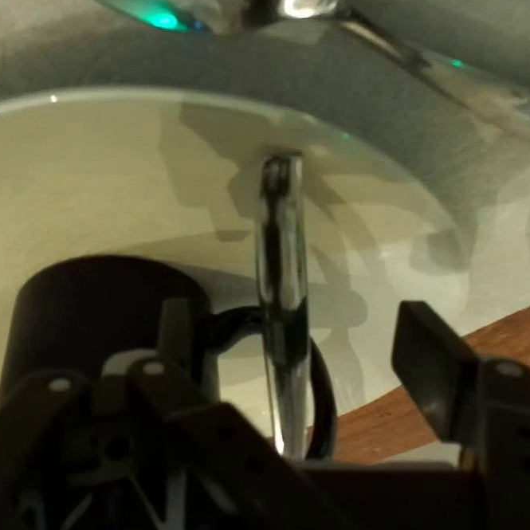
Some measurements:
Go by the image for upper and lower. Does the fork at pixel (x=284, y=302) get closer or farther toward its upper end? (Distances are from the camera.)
closer
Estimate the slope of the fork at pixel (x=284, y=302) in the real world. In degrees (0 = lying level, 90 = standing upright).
45°
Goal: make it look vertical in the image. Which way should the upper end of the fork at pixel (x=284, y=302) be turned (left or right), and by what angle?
turn it right by 3°
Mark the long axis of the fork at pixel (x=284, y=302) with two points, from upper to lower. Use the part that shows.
(x=276, y=151) and (x=292, y=459)
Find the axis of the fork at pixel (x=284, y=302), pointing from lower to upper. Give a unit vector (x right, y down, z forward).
x=-0.05, y=-0.99, z=-0.15
